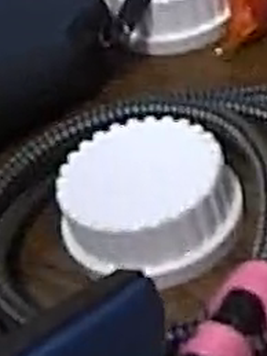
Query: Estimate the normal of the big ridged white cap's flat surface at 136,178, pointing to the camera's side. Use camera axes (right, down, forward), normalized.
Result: x=-0.26, y=-0.68, z=-0.68
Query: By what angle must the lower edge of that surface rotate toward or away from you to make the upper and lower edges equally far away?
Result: Turn it 45 degrees away from me.
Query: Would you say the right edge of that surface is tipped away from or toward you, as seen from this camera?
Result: Toward me.
